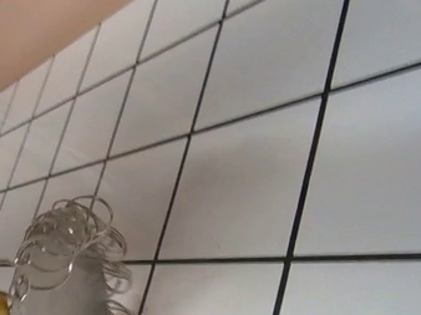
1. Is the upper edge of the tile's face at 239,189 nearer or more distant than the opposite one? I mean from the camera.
more distant
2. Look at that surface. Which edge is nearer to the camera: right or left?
the right edge
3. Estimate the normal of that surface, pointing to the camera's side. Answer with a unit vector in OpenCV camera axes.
[-0.62, -0.48, -0.62]
